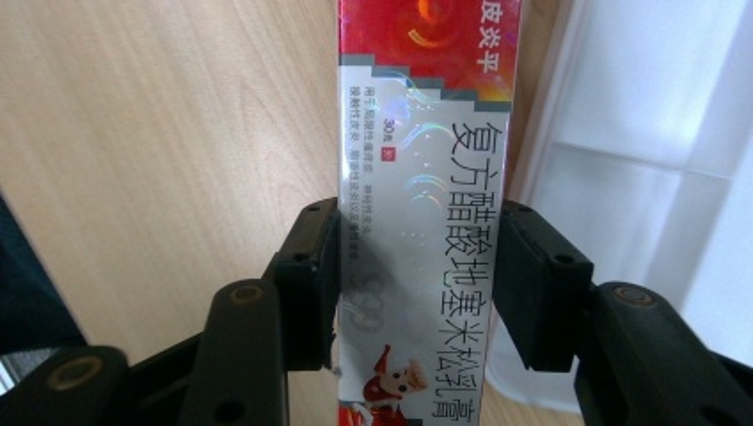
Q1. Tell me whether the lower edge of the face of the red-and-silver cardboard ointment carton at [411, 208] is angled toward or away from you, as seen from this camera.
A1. away

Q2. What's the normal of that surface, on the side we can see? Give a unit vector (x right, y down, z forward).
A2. [-0.07, 0.19, -0.98]

